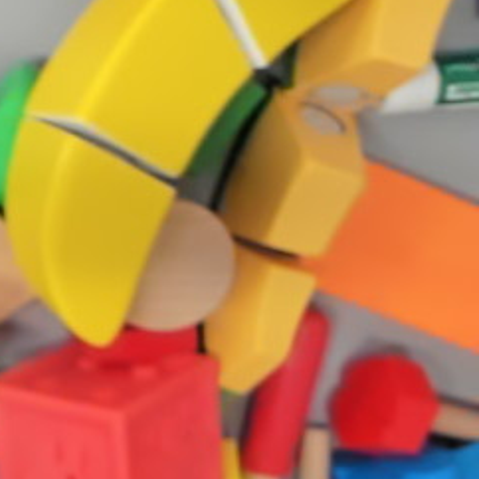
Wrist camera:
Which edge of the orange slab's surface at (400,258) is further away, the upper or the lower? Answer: Lower
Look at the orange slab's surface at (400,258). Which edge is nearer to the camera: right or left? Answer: Left
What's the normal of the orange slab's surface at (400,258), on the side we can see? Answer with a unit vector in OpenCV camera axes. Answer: x=0.39, y=0.20, z=-0.90
